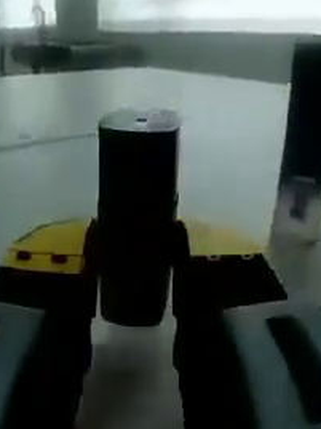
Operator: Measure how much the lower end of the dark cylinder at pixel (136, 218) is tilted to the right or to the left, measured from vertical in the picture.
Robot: 3° left
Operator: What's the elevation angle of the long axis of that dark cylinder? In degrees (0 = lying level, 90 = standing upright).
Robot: 85°
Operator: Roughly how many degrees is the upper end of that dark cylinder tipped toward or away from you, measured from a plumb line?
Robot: 4° away
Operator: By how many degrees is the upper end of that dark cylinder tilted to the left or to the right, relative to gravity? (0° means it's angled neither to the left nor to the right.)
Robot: 1° right
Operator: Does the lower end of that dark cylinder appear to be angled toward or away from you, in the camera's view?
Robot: away
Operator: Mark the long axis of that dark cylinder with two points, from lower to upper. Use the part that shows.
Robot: (130, 325) and (140, 109)
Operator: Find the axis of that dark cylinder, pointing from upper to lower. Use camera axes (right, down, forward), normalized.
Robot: [-0.05, 0.90, 0.43]
